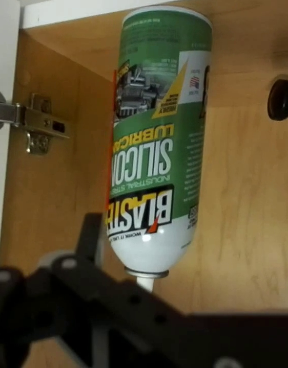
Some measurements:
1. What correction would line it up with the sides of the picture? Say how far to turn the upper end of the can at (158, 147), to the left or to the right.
turn it 4 degrees left
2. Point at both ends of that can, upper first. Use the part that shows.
(167, 6) and (150, 279)
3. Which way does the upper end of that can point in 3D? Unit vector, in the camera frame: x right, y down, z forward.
x=0.06, y=-1.00, z=0.05
